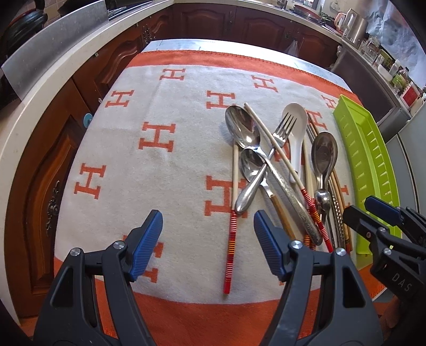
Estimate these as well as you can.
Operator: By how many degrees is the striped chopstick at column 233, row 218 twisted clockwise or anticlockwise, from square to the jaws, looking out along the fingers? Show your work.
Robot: Ends: upper column 235, row 141; lower column 226, row 294
Axis, lower to upper (right, down, forward): [0.08, -0.91, 0.41]
Fingers: [-0.04, -0.30, 0.95]
Result: Clockwise by 7°.
